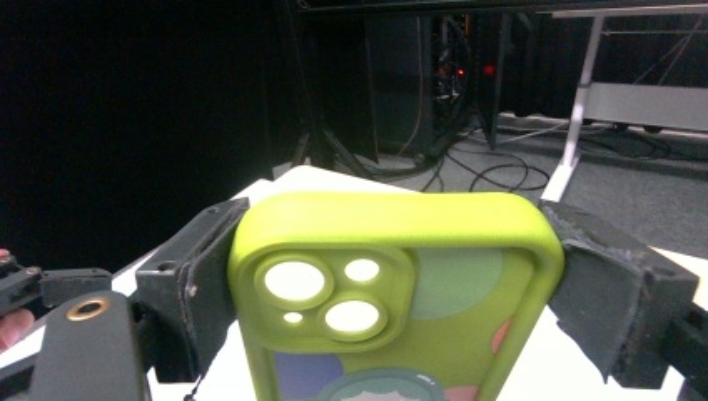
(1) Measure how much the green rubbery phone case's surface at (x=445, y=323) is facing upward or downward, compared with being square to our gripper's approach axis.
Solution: down by 13 degrees
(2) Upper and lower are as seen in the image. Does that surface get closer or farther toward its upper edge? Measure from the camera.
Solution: closer
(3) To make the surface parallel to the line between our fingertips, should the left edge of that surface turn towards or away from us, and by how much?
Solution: turn it away from us by 3 degrees
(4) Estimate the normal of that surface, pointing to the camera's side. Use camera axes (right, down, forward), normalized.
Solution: x=0.06, y=0.51, z=-0.86
